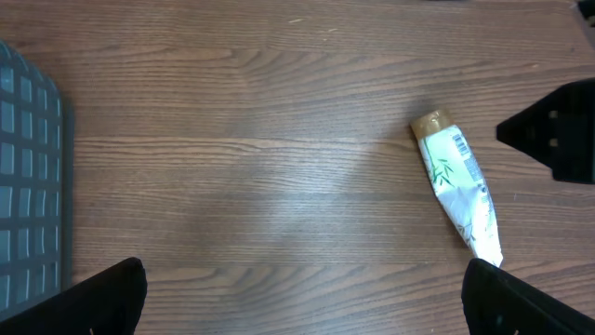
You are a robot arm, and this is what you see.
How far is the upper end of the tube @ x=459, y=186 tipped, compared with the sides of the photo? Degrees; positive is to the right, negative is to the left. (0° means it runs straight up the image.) -24
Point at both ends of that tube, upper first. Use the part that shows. x=426, y=114 and x=495, y=267
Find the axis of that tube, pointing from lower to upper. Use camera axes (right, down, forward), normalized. (-0.38, -0.92, 0.09)
